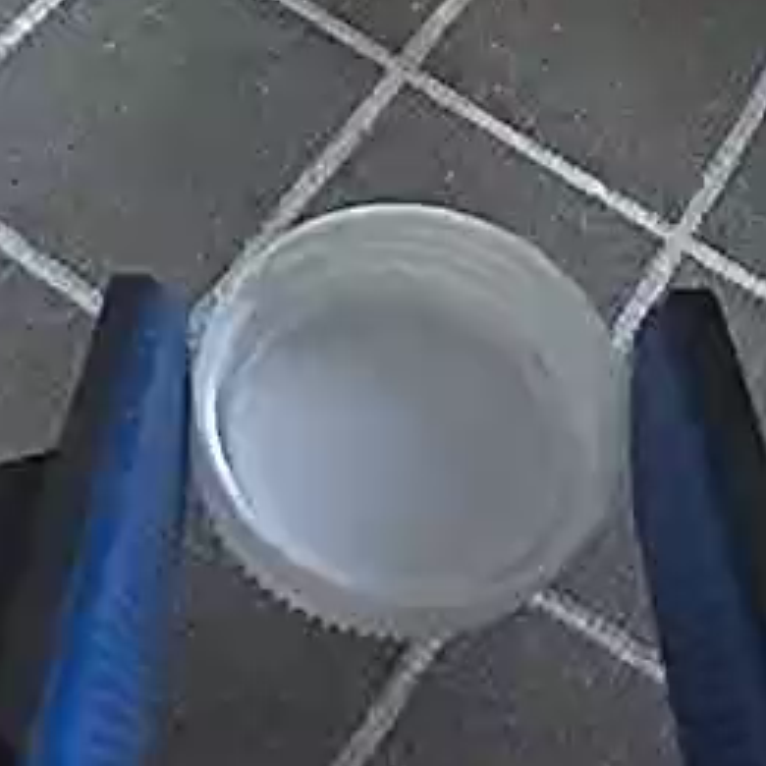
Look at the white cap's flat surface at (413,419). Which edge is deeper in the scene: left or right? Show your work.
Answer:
Normal (right, down, forward): (0.16, -0.36, -0.92)
Result: the right edge
